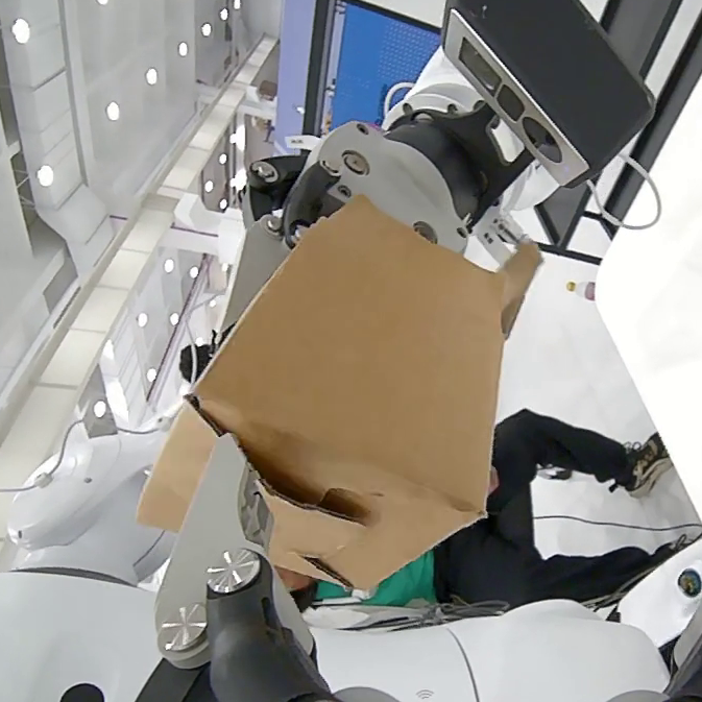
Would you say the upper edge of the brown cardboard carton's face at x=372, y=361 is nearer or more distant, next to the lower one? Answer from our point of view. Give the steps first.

Normal (right, down, forward): (0.21, -0.61, -0.76)
Result: More distant

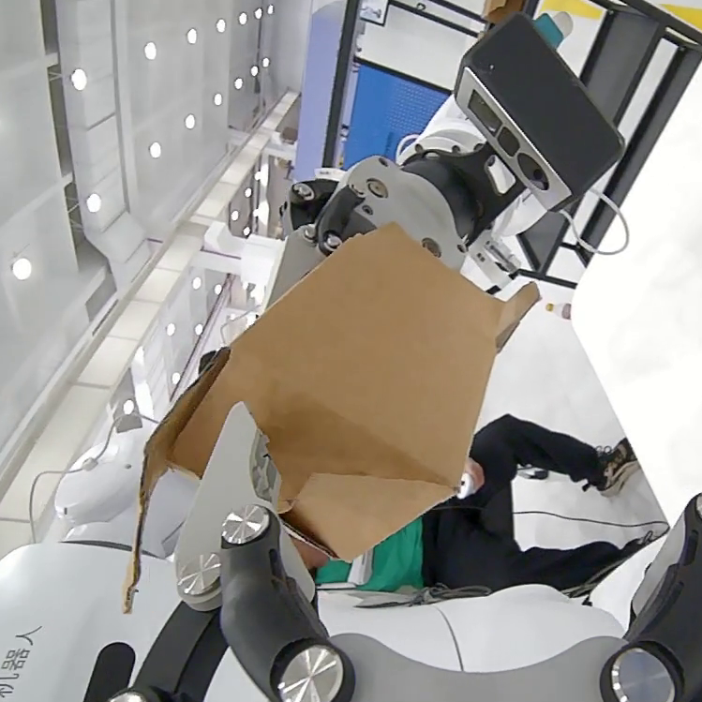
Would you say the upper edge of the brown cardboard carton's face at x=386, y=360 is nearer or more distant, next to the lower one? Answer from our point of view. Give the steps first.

Normal (right, down, forward): (0.19, -0.43, -0.88)
Result: More distant

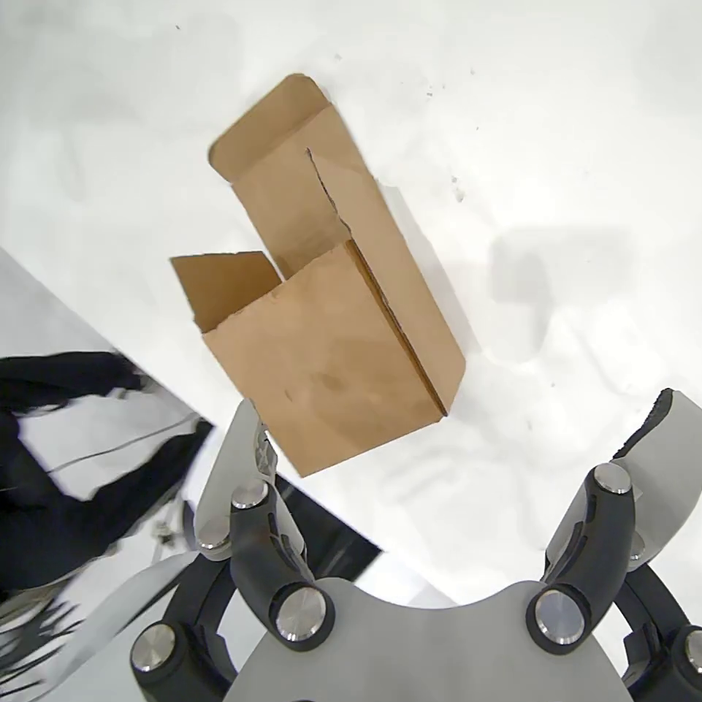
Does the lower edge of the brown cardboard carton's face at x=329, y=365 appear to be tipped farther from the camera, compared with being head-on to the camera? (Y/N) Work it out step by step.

Normal (right, down, forward): (-0.39, 0.26, -0.88)
Result: Y

